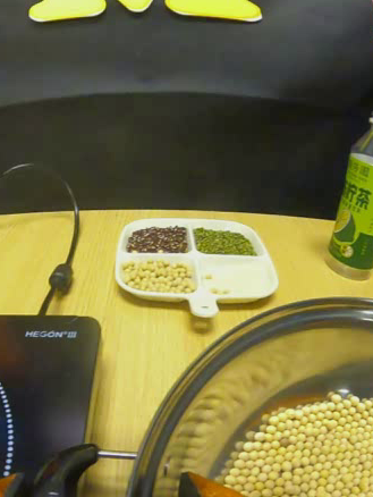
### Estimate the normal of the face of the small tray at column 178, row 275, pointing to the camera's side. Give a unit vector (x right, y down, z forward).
x=0.07, y=-0.86, z=-0.51

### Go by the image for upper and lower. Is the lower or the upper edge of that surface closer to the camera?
The lower edge.

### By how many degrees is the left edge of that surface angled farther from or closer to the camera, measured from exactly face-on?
6 degrees closer to the camera.

